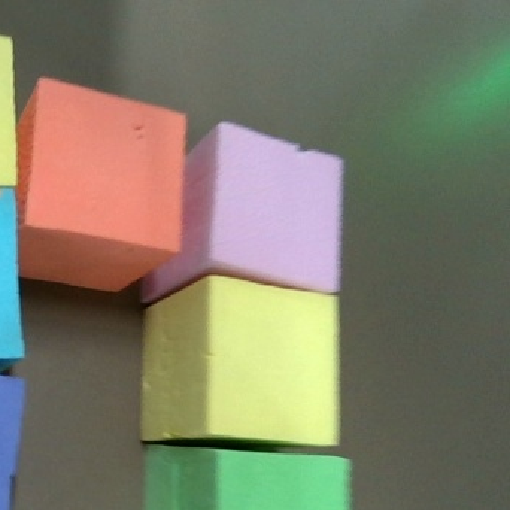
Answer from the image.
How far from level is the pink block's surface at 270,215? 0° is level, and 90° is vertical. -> 0°.
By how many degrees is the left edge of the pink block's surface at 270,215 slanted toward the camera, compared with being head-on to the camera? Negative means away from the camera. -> 39
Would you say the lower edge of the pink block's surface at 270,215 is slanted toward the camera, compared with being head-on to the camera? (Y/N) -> Y
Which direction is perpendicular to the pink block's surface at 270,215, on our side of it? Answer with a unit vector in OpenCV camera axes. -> [0.58, -0.29, -0.76]
